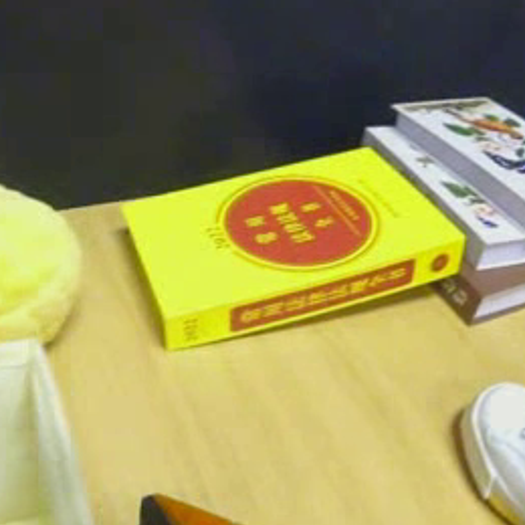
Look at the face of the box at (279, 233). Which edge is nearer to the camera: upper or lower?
Lower.
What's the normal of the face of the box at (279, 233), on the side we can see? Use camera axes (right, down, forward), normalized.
[-0.01, -0.73, -0.68]
